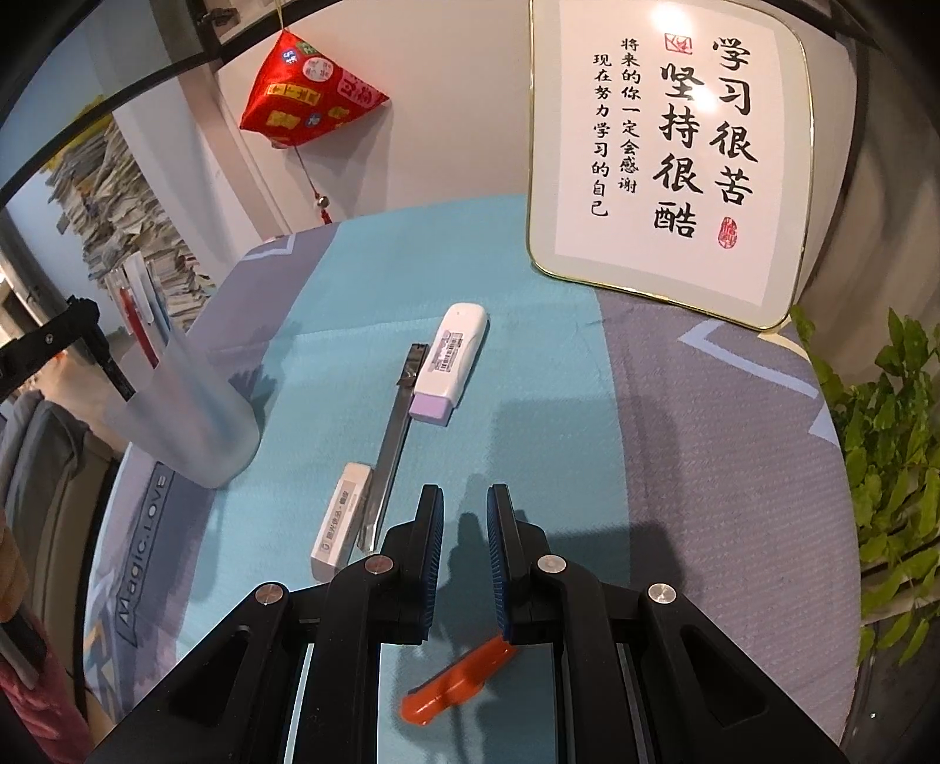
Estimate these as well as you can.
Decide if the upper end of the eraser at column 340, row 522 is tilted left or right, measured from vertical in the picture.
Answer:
Right.
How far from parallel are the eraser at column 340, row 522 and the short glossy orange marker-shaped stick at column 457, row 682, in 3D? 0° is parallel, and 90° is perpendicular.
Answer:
37 deg.
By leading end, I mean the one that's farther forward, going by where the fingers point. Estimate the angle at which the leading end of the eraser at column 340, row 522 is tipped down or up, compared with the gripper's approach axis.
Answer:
Up by 44 deg.
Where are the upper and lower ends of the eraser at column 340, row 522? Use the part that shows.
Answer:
column 361, row 463 and column 322, row 582
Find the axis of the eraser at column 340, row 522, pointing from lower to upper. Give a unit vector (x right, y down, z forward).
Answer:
x=0.22, y=-0.81, z=0.55
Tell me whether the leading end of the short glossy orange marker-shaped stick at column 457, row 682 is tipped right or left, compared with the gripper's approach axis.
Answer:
Right.
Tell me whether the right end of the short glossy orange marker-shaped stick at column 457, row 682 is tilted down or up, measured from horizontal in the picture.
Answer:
Up.
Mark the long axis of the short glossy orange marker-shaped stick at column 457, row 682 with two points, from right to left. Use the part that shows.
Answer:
column 510, row 641 and column 401, row 718
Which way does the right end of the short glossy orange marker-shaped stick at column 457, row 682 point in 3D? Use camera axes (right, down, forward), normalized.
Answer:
x=0.75, y=-0.58, z=0.30
